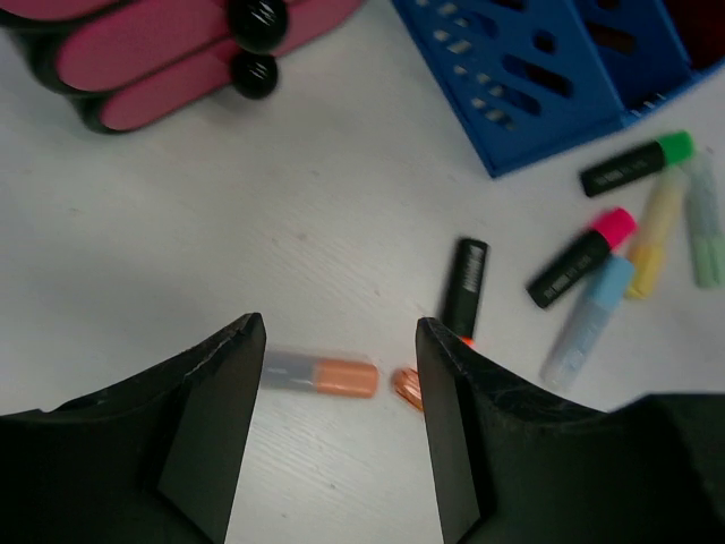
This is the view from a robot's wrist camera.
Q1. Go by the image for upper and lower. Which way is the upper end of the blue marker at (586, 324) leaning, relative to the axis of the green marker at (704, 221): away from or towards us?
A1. away

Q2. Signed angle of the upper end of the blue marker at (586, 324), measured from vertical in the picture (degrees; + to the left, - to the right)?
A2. -29

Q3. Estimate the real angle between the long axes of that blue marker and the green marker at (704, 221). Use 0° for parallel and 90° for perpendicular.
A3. 36°

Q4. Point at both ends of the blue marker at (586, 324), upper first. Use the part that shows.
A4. (623, 258) and (550, 388)

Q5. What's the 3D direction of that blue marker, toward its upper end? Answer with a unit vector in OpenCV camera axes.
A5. [0.51, -0.86, 0.05]

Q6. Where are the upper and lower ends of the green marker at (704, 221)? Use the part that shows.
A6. (698, 154) and (711, 288)

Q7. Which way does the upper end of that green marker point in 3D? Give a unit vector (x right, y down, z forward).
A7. [-0.10, -1.00, 0.01]

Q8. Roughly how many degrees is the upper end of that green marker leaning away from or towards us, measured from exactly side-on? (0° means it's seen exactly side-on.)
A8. 2° away

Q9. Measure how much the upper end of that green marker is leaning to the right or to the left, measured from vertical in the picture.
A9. 6° left

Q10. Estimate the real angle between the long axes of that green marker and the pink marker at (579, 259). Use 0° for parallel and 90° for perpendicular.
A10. 57°

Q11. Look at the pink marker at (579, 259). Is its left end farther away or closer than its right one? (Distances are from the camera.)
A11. closer

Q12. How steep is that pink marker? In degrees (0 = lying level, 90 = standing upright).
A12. 2°

